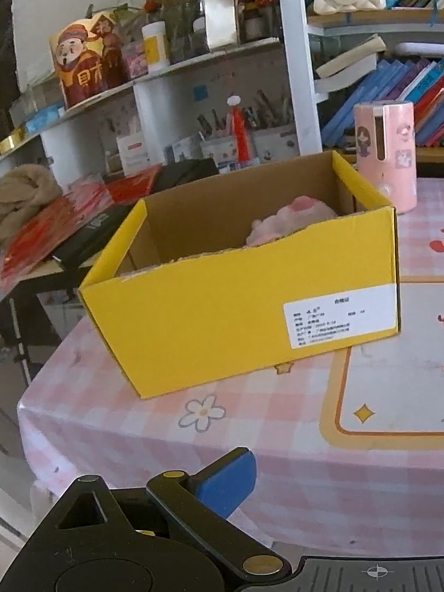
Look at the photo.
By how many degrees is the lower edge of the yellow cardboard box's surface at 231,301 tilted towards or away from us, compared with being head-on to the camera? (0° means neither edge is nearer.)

32 degrees away

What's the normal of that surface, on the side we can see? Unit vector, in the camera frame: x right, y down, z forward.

[-0.02, 0.52, -0.85]

